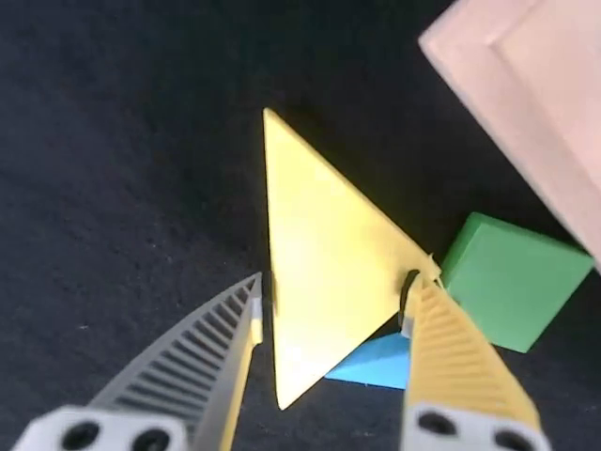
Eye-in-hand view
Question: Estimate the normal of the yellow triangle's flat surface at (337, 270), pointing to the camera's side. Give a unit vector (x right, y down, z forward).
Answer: (0.02, 0.32, -0.95)

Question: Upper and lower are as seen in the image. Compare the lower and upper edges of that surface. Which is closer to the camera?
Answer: upper

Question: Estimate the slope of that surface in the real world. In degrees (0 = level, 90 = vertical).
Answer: 9 degrees

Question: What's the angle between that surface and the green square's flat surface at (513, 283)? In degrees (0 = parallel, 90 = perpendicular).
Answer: 8 degrees

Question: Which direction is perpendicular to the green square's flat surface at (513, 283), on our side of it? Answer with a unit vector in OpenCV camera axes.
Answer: (0.04, 0.46, -0.89)

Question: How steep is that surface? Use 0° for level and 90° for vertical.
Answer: 1 degree

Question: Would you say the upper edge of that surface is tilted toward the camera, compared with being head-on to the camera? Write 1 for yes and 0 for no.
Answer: 1

